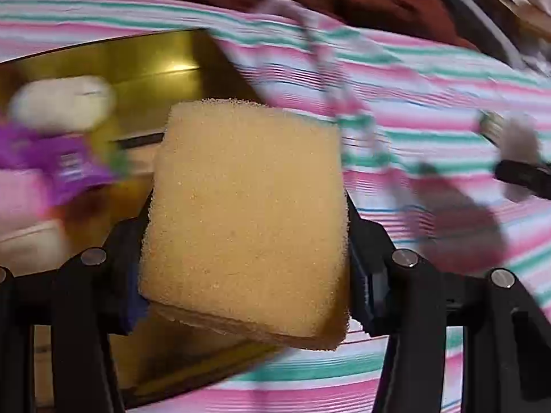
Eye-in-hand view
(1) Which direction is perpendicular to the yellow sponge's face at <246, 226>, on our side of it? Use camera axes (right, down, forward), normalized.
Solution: [0.14, -0.38, -0.91]
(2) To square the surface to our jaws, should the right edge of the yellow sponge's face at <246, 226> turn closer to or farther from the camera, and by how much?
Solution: Turn it 4° closer to the camera.
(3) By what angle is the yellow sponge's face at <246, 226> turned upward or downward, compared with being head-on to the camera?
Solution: 19° up.
